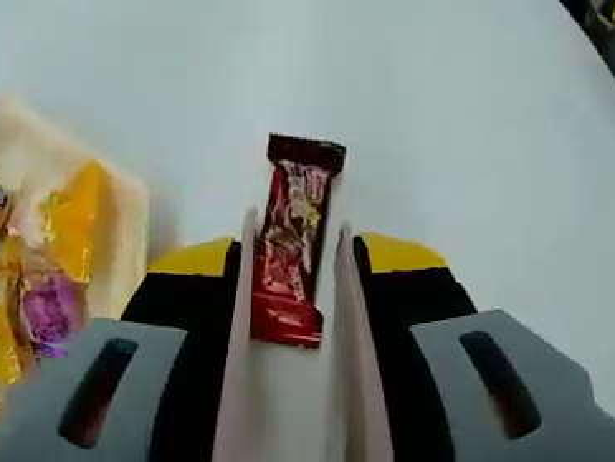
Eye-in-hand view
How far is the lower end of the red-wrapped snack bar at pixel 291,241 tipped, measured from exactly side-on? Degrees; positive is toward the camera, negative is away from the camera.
15
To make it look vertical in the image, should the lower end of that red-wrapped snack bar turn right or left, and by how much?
turn it 7 degrees right
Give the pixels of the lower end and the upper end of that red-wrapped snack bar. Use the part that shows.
278,343 and 304,138
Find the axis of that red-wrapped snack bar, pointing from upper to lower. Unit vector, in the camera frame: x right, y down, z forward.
(-0.09, 0.96, -0.28)
